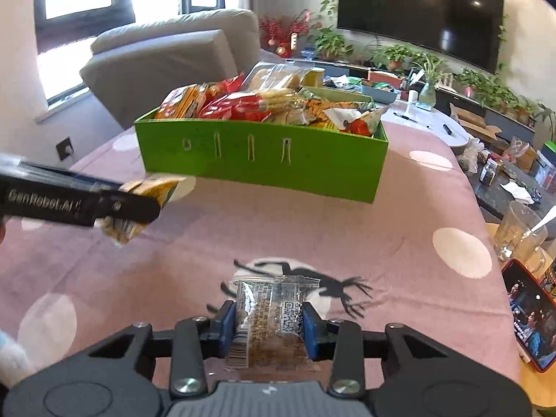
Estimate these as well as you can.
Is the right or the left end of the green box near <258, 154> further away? Left.
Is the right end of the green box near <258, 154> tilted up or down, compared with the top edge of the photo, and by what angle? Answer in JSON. {"direction": "down", "degrees": 7}
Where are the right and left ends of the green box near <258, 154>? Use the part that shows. <383, 175> and <132, 146>
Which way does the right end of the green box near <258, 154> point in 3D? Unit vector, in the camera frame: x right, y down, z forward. [0.97, 0.17, -0.18]
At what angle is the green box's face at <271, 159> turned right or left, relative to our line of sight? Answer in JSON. {"direction": "left", "degrees": 17}
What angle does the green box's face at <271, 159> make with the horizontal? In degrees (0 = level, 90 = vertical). 89°.
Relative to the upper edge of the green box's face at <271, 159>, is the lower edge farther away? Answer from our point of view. Yes.
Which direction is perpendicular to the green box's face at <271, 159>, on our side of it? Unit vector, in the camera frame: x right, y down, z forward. [-0.24, 0.57, -0.79]
